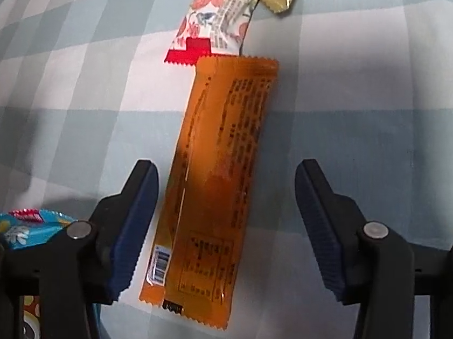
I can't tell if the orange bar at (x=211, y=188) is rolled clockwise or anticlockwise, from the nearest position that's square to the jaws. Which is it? clockwise
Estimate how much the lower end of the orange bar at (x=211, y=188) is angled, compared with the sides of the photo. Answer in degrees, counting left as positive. 11
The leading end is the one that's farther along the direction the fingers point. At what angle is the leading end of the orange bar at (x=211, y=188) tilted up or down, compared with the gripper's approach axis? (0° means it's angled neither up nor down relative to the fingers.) up by 57°
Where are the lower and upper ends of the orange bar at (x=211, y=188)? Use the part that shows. (x=184, y=322) and (x=236, y=51)
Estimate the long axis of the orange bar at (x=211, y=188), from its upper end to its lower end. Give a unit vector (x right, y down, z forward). (-0.18, 0.98, -0.04)
